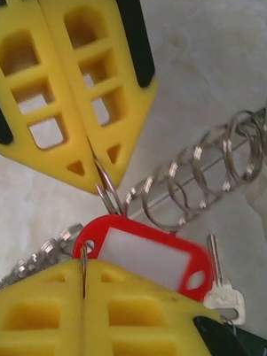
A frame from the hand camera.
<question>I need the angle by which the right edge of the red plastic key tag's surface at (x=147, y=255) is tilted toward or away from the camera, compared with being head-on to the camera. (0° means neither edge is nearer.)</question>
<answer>Away from the camera by 28°</answer>
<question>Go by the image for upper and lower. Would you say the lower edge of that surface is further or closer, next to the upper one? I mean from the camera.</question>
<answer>Further</answer>
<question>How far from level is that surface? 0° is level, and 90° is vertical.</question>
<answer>32°</answer>
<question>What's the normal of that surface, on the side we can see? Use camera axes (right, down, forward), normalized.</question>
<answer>[0.41, 0.10, -0.91]</answer>
